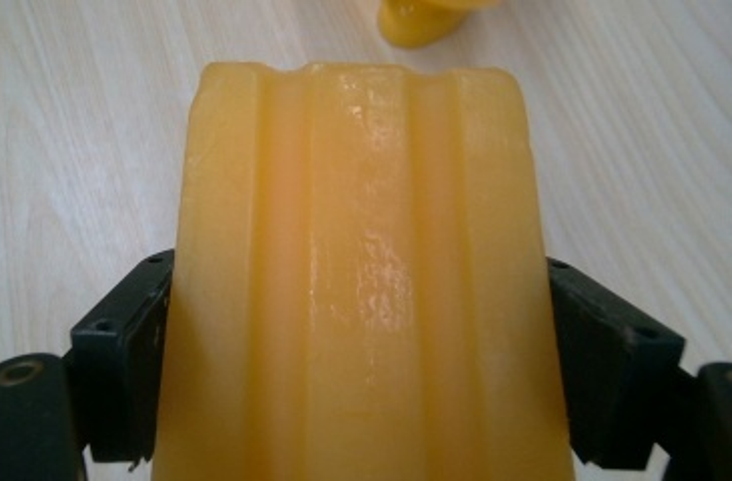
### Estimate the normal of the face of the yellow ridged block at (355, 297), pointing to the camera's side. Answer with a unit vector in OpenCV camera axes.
(0.14, -0.26, -0.96)

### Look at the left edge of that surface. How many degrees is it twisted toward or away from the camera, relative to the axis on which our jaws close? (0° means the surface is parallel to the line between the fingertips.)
0 degrees

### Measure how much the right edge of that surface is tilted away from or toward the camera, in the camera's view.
7 degrees away

